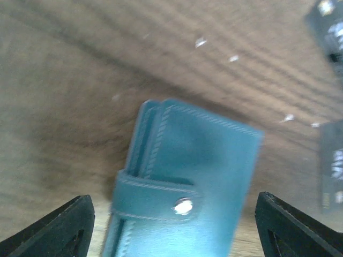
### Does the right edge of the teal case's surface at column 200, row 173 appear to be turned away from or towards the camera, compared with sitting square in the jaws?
away

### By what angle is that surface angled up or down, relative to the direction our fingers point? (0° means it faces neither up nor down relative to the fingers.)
20 degrees up

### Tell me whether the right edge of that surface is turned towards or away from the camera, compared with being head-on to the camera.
away

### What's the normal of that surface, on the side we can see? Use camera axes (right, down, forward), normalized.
[0.36, 0.07, -0.93]

